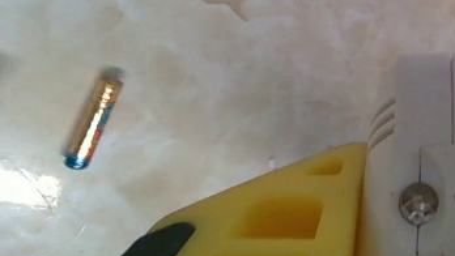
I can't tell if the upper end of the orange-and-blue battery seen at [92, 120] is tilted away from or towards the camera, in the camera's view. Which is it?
Towards
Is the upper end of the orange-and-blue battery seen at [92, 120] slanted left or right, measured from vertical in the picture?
Right
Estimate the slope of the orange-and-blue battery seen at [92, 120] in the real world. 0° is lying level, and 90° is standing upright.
2 degrees
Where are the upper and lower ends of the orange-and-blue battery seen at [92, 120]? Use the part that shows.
[111, 75] and [71, 168]
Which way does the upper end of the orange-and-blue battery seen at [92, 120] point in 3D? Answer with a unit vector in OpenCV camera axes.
[0.33, -0.90, -0.30]
